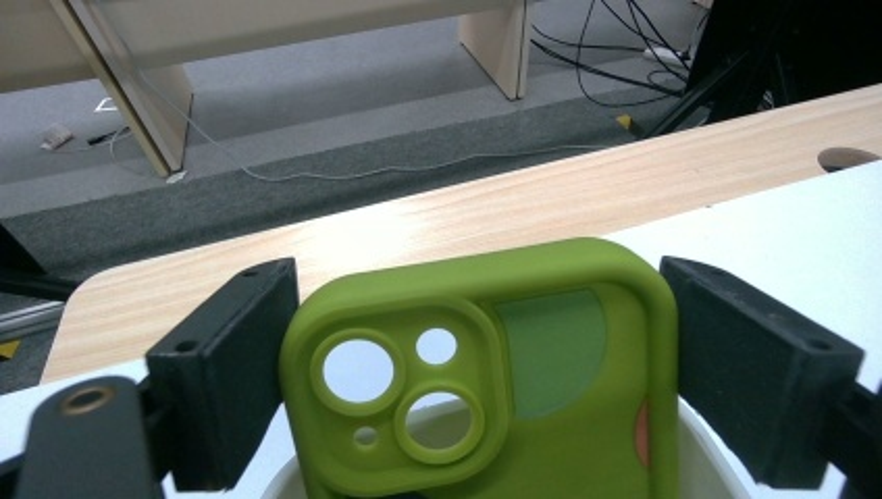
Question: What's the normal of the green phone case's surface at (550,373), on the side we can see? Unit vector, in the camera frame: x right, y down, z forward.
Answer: (0.06, 0.14, -0.99)

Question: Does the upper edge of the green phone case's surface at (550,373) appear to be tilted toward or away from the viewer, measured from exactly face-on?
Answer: Toward the viewer

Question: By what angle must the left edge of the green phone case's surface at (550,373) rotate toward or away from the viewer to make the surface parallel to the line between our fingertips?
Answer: Turn it 3° away from the viewer

